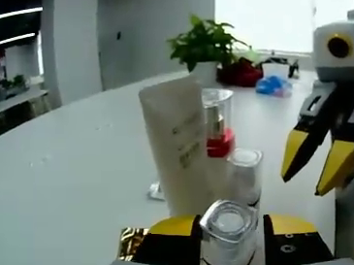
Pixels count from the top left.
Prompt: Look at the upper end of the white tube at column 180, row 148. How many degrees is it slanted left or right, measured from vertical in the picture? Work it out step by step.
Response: Ends: upper column 170, row 79; lower column 193, row 215
Result: 9° left

